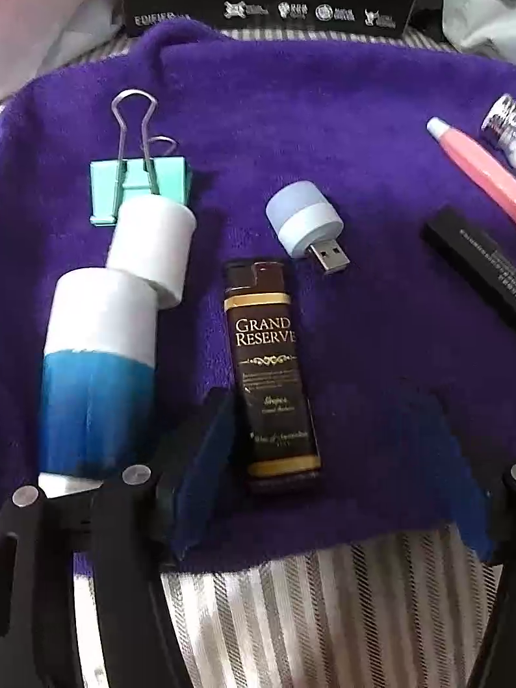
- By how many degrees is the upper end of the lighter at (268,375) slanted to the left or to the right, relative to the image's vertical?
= Left by 10 degrees.
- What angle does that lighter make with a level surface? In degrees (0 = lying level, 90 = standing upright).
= 1 degree.
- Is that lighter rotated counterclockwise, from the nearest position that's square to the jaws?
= Yes.
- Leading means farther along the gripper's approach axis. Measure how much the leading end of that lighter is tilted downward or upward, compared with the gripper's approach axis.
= Up by 51 degrees.
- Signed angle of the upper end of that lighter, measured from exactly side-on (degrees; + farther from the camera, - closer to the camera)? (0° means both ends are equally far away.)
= 14
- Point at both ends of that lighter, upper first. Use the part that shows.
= (250,258) and (291,491)
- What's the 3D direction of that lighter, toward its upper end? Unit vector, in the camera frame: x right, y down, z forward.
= x=-0.15, y=-0.94, z=0.31
